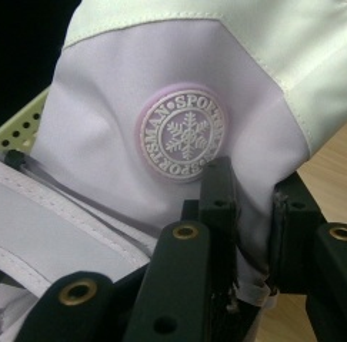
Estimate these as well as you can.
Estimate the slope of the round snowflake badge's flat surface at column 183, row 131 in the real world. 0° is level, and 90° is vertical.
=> 59°.
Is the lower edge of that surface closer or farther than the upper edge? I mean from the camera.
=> Farther.
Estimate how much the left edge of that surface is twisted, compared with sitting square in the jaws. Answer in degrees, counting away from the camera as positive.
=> -12
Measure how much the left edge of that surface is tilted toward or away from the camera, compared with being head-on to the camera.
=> Toward by 7°.
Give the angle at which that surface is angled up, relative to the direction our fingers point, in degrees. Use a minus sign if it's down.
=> -3
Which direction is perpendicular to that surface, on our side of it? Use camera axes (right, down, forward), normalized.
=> x=0.09, y=0.35, z=-0.93
